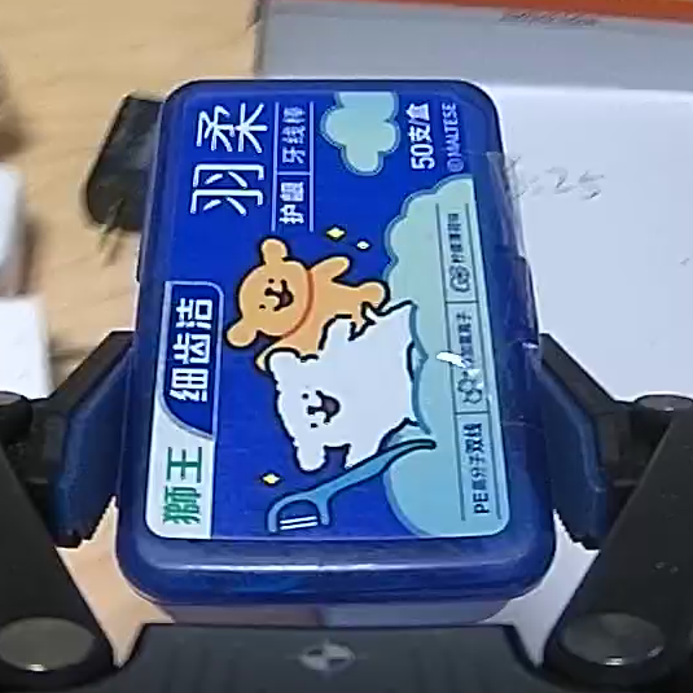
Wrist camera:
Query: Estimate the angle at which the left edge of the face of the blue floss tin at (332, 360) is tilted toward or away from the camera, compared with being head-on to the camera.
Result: 1 degree toward the camera.
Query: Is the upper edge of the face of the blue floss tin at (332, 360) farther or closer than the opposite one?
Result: Farther.
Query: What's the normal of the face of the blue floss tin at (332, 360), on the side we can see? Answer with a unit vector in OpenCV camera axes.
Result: x=0.02, y=-0.49, z=-0.87
